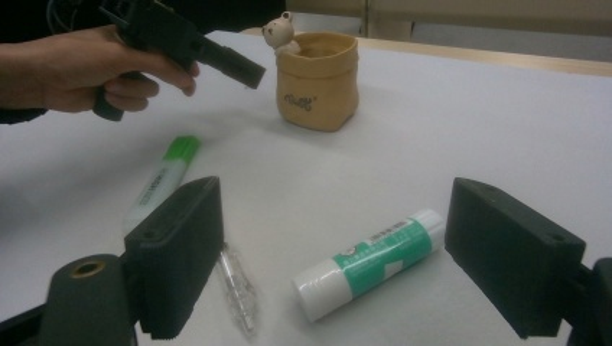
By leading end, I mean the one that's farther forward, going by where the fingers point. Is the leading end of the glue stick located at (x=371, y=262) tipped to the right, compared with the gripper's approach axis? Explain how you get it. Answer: Ends: right (x=443, y=220); left (x=300, y=303)
Axis, left to right (right, down, forward): (0.88, -0.40, 0.27)
Fingers: (-0.01, -0.31, 0.95)
Result: yep
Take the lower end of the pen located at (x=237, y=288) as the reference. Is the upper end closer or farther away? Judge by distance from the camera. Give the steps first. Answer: Ends: upper (x=222, y=245); lower (x=253, y=335)
Axis, lower to upper (right, down, forward): (-0.44, -0.64, 0.63)
Result: farther away
